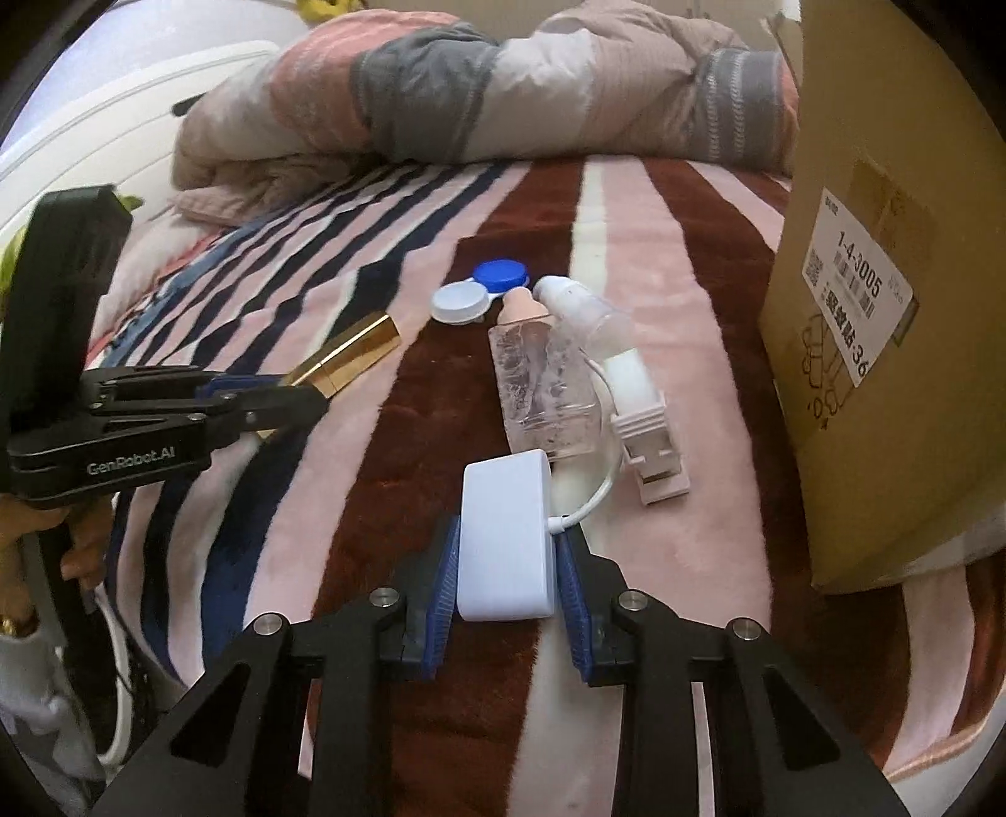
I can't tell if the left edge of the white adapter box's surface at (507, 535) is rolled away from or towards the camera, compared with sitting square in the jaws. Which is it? Away from the camera.
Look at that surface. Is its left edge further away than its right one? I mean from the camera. Yes.
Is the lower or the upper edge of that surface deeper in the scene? The upper edge.
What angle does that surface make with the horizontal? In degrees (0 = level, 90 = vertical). 9°.
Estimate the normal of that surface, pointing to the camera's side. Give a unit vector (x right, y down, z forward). [-0.29, -0.61, -0.73]
